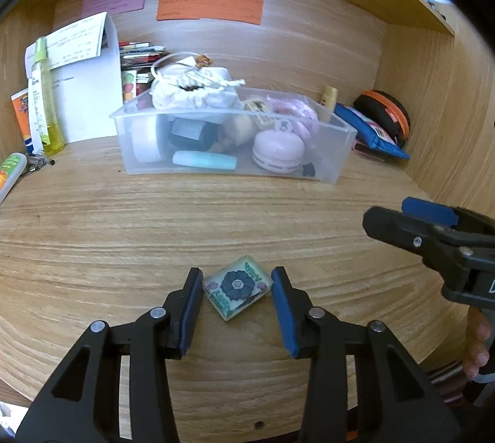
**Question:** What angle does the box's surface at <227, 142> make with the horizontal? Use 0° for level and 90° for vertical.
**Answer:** 85°

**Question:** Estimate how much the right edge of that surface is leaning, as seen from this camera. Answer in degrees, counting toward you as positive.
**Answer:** -2

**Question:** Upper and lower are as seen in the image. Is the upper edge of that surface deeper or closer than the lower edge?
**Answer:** Closer

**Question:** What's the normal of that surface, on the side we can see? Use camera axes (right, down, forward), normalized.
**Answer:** [0.10, 0.77, -0.63]

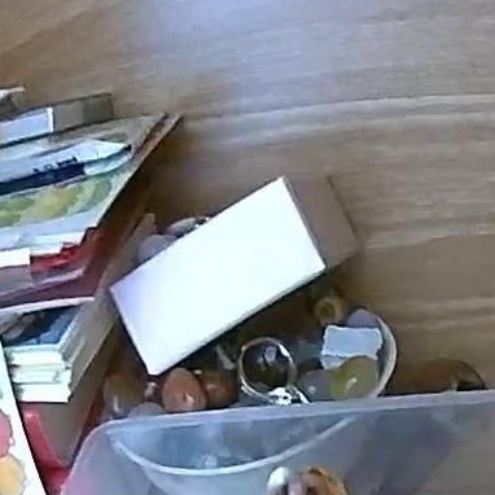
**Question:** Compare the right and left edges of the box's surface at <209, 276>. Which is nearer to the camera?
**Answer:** Right

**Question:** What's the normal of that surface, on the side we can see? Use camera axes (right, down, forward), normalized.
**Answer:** [-0.27, 0.14, -0.95]

